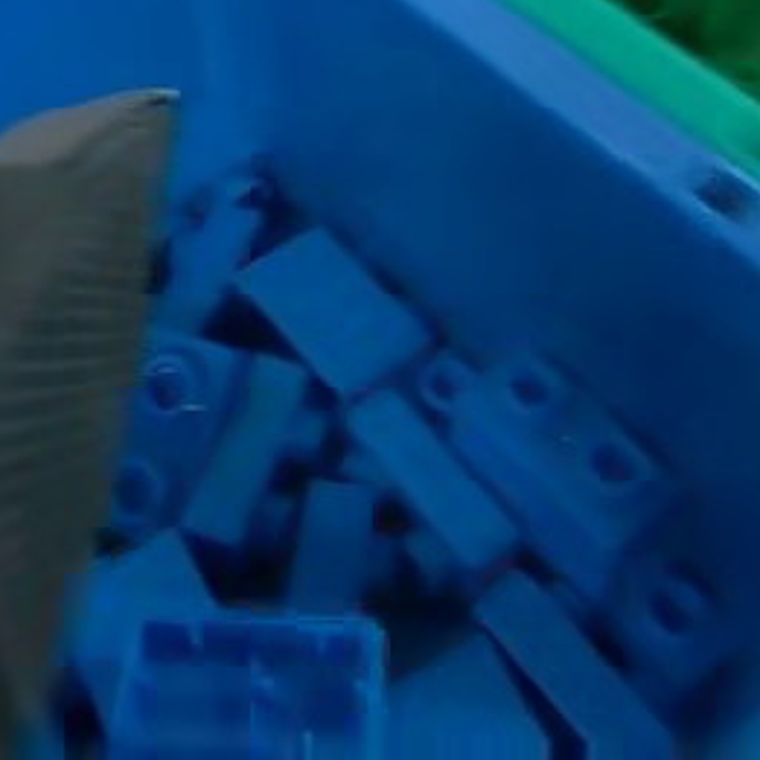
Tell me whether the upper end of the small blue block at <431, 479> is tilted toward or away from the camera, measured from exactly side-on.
away from the camera
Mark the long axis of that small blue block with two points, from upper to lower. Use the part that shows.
<363, 399> and <502, 563>
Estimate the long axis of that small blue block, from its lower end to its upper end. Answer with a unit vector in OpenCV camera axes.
x=-0.60, y=-0.67, z=0.43
